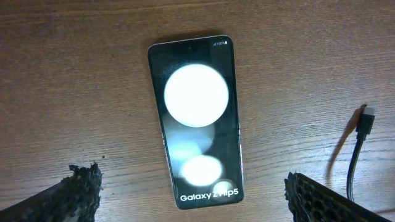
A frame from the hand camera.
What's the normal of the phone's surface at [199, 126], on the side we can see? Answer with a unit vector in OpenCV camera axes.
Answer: [0.01, 0.26, -0.97]
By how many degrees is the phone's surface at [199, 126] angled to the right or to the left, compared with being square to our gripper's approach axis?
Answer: 0°
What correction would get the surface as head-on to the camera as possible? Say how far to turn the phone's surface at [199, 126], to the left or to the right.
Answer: turn it left by 1°
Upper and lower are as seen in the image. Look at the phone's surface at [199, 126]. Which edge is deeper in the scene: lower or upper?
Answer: lower
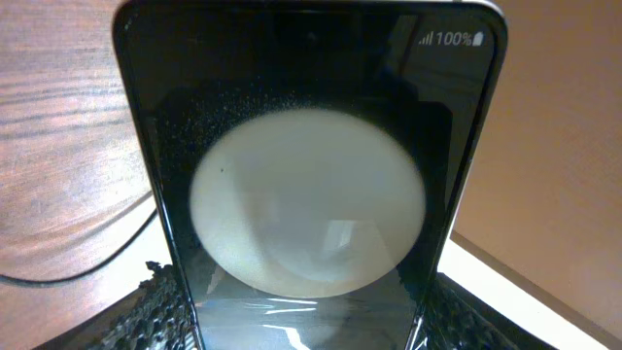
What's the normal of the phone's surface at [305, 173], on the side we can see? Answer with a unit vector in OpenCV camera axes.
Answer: [0.01, 0.45, -0.90]
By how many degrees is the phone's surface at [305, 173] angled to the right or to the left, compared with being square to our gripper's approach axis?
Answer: right by 1°
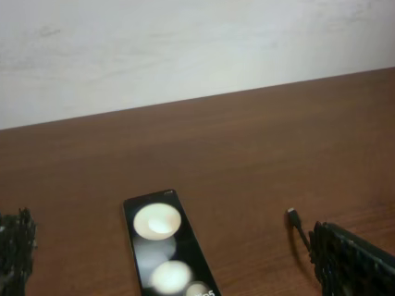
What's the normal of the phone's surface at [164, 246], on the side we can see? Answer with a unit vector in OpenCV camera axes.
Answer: [-0.01, -0.83, -0.56]
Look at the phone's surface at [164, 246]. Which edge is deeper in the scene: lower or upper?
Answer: upper
